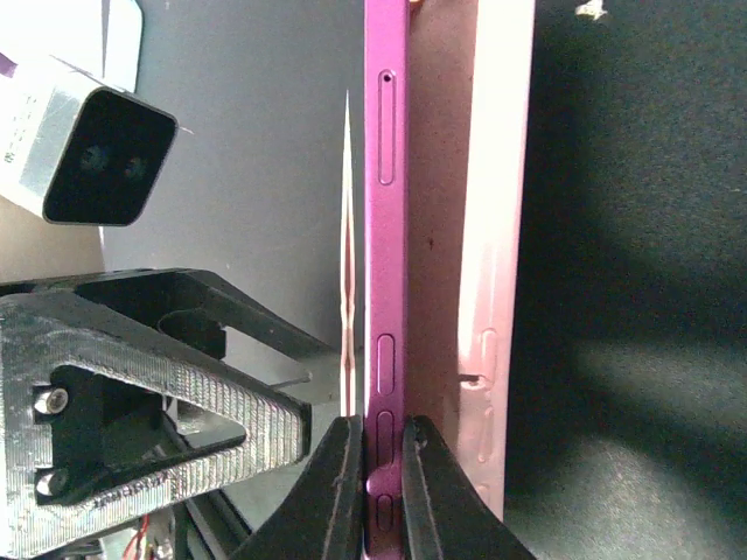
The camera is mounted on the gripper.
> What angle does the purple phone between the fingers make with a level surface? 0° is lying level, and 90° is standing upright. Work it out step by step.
Ends: lower (381, 557); upper (390, 0)
Axis, upper to lower (right, down, forward): [-0.01, 1.00, 0.07]
Up: [-0.77, 0.04, -0.64]
Result: 0°
